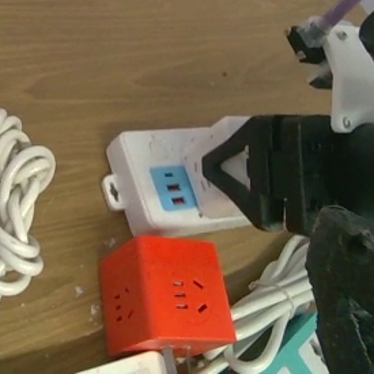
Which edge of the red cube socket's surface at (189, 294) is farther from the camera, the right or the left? The right edge.
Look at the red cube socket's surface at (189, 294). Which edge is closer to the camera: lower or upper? The lower edge.
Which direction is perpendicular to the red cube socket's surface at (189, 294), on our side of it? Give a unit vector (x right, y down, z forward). x=0.53, y=-0.42, z=-0.73
